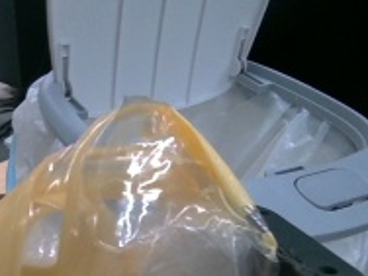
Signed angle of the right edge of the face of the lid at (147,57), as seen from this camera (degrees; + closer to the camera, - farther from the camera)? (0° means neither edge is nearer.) -35
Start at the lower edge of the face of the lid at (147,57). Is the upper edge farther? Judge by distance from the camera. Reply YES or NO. NO
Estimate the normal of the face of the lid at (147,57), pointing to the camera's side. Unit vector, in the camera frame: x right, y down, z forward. (0.62, 0.37, -0.69)
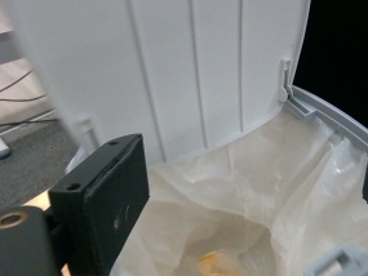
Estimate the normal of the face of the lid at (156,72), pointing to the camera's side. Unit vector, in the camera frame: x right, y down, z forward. (0.42, 0.49, -0.76)
